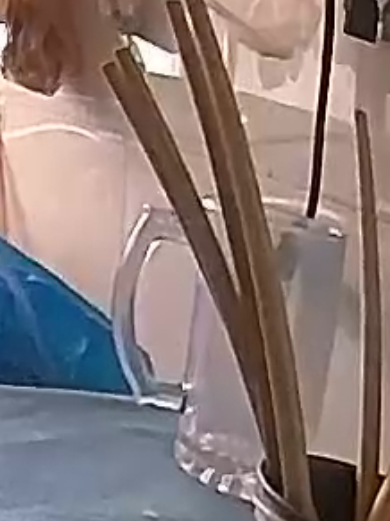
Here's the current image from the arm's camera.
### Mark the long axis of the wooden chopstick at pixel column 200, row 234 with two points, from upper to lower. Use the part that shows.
column 109, row 44 and column 272, row 433

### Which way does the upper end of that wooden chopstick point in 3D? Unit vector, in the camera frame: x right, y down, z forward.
[-0.33, -0.94, -0.05]

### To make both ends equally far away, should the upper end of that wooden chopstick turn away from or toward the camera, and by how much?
turn it away from the camera by 2 degrees

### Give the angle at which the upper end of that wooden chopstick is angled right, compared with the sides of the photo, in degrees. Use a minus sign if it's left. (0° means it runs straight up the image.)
-23

